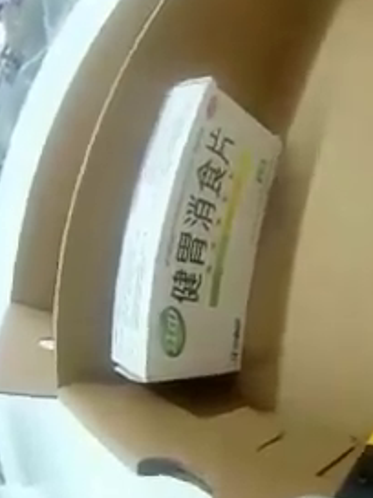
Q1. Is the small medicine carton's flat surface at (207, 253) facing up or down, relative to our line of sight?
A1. down

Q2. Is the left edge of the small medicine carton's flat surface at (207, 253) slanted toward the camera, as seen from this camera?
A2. yes

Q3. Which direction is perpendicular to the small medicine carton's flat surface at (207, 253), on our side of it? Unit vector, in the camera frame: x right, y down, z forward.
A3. x=0.65, y=0.13, z=-0.75

